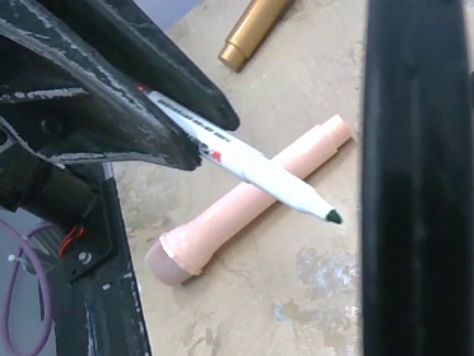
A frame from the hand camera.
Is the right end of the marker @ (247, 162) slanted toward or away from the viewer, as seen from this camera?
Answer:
toward
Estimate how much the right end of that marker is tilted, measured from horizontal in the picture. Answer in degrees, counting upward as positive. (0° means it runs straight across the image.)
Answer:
-34
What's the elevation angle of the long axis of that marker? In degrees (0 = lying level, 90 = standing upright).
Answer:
23°
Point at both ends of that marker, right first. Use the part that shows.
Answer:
(339, 224) and (137, 88)
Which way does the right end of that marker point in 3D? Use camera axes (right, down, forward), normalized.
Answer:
[0.70, 0.48, -0.53]
